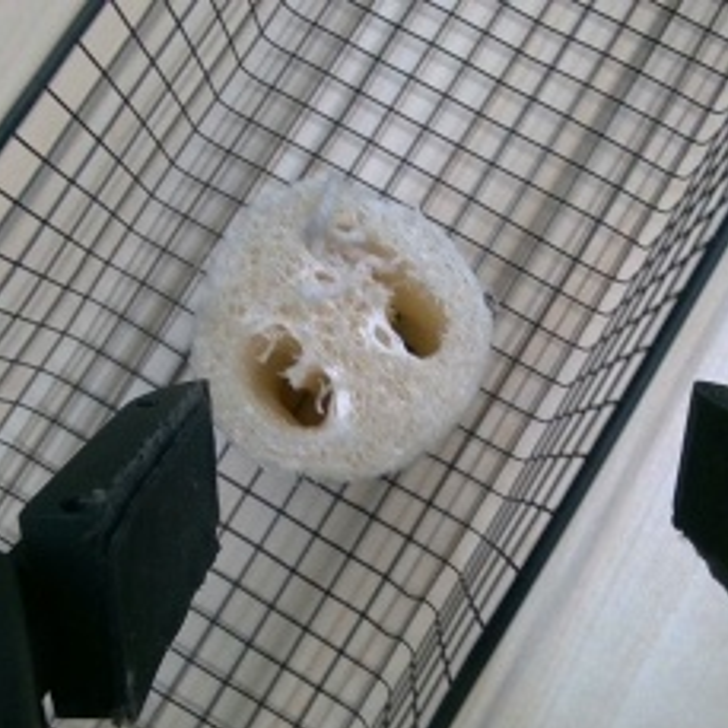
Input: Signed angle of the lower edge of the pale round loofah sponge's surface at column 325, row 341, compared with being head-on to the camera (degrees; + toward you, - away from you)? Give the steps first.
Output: Normal (right, down, forward): x=0.01, y=0.11, z=-0.99
Result: -4
